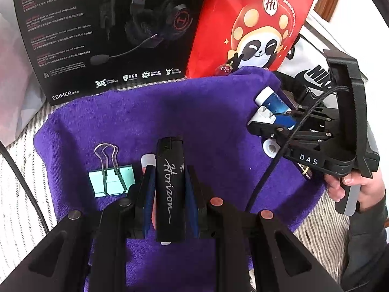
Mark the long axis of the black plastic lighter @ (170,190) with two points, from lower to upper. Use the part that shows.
(170,242) and (170,137)
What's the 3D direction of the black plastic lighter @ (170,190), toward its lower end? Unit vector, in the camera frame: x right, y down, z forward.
x=0.05, y=0.94, z=-0.34
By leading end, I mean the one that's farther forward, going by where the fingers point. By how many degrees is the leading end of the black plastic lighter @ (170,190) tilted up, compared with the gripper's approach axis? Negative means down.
48
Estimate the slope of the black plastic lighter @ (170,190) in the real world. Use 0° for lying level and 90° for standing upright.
6 degrees
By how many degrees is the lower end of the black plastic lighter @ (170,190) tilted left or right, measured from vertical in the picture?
0 degrees
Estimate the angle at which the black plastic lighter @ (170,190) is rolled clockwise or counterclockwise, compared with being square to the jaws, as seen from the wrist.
1 degree clockwise
